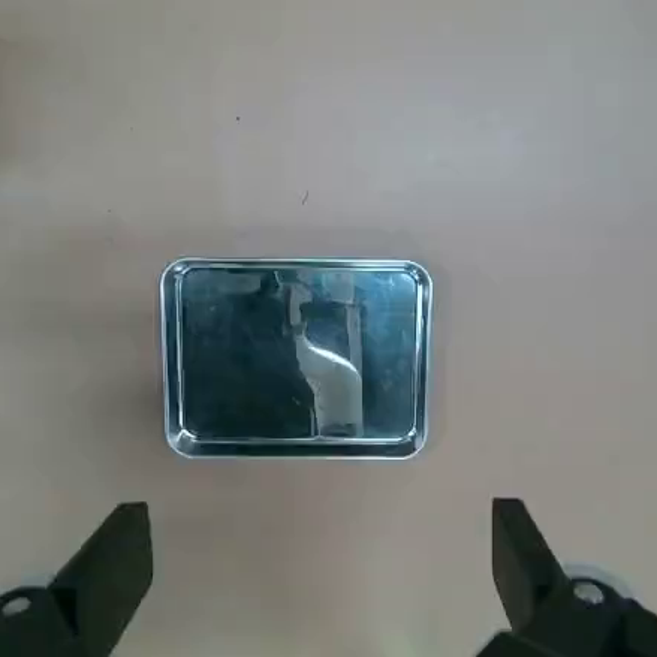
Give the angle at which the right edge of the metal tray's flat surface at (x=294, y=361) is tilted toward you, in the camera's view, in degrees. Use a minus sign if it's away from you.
5
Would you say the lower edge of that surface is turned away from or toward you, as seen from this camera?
away from me
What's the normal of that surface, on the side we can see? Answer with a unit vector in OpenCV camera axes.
(-0.03, 0.20, -0.98)
